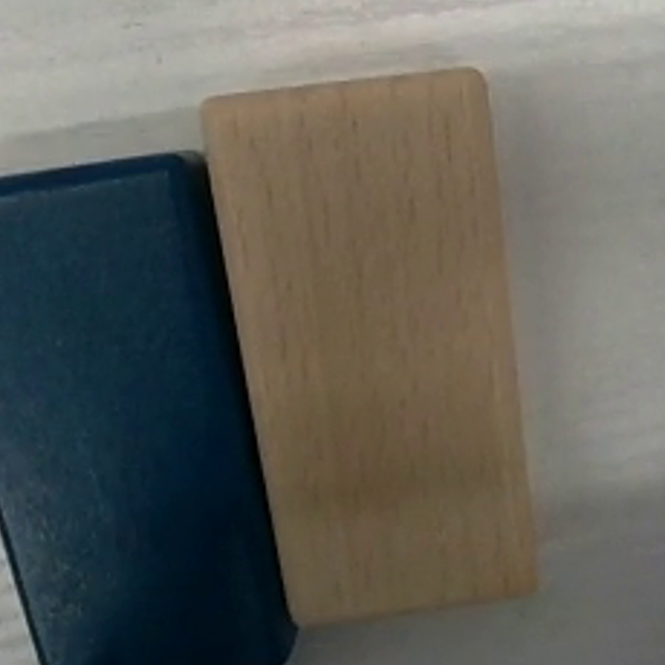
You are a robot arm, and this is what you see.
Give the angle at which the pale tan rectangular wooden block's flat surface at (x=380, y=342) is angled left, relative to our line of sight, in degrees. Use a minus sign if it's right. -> 2
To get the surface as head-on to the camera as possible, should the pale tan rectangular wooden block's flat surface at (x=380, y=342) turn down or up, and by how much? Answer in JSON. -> {"turn": "up", "degrees": 10}
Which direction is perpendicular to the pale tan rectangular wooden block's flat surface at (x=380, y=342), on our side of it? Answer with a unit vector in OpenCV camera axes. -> x=-0.08, y=0.16, z=-0.98
